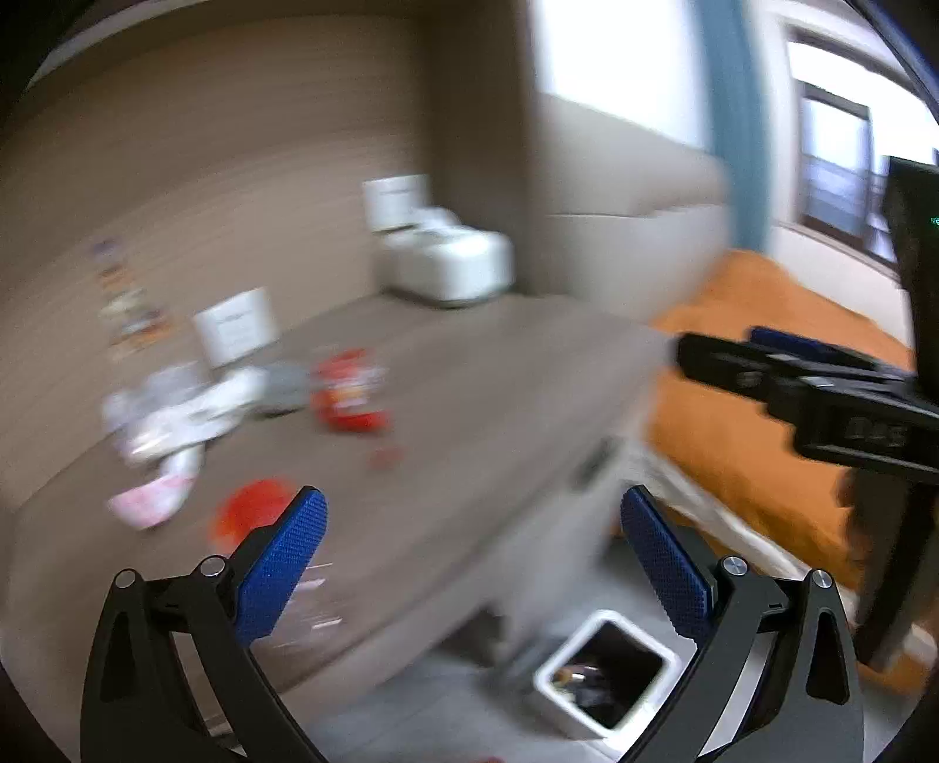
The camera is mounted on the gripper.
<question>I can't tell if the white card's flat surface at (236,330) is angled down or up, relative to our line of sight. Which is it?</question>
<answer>down</answer>
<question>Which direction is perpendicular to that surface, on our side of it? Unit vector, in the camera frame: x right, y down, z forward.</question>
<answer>x=0.69, y=0.36, z=-0.63</answer>
